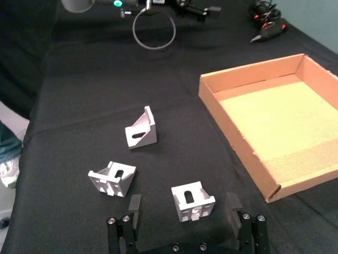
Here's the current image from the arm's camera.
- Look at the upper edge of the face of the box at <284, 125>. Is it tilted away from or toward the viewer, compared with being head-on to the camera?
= Away from the viewer.
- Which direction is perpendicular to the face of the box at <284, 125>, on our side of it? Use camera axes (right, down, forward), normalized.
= x=0.00, y=-0.65, z=-0.76
